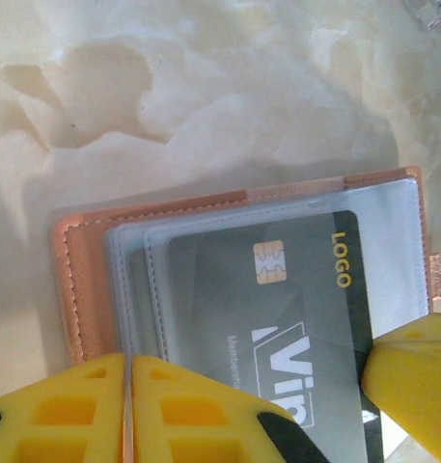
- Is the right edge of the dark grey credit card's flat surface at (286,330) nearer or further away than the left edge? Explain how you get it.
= Normal (right, down, forward): (0.38, 0.02, -0.92)
Result: further away
